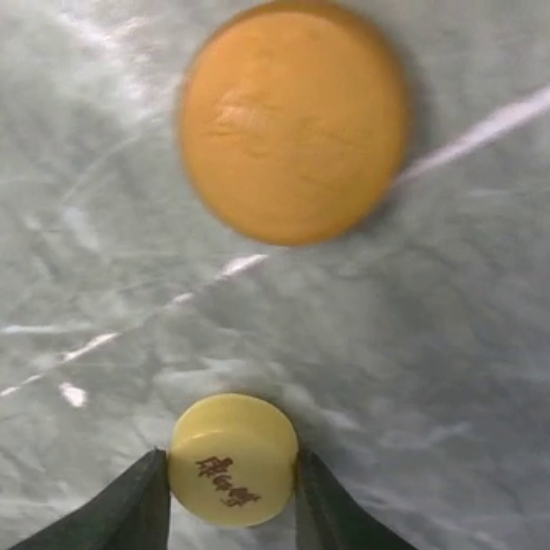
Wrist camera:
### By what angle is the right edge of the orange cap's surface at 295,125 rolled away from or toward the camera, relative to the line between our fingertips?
13° toward.

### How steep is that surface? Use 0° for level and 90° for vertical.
1°.

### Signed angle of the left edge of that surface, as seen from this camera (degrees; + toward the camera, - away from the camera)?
-10

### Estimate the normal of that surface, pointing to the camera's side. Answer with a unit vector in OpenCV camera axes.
(-0.20, 0.31, -0.93)

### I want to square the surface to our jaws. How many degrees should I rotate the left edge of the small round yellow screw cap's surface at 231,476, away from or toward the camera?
Turn it 2° toward the camera.

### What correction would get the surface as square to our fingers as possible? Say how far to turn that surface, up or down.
Turn it 21° down.

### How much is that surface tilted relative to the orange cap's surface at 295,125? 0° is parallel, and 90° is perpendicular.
11°.

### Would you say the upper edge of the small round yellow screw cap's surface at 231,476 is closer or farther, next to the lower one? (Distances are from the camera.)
Closer.

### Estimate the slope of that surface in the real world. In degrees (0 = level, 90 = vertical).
10°.

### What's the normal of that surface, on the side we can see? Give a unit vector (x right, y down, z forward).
(-0.02, 0.34, -0.94)

